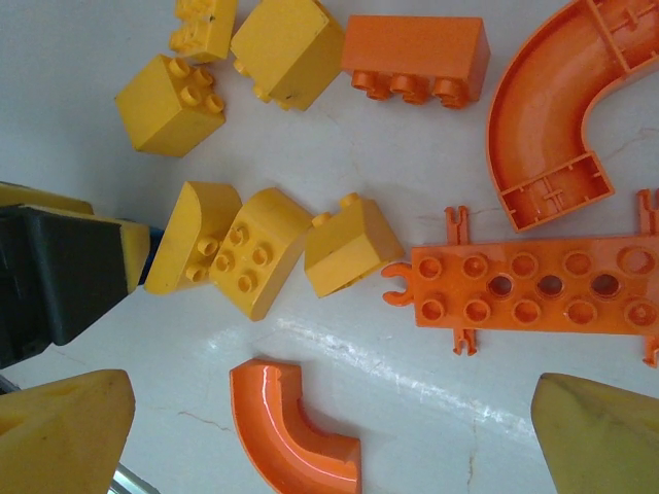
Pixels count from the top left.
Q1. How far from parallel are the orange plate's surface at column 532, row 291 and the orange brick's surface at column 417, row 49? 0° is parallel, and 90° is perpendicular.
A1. 2 degrees

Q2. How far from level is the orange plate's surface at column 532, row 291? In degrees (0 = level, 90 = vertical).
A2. 1 degree

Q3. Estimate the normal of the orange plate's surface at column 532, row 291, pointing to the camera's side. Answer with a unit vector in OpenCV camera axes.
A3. x=-0.44, y=0.07, z=-0.90

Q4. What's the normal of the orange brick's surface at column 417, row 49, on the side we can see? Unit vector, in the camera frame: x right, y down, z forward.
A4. x=-0.45, y=0.10, z=-0.89

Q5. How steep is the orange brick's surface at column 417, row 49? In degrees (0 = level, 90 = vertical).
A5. 1 degree

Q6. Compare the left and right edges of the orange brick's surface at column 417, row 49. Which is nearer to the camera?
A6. Right

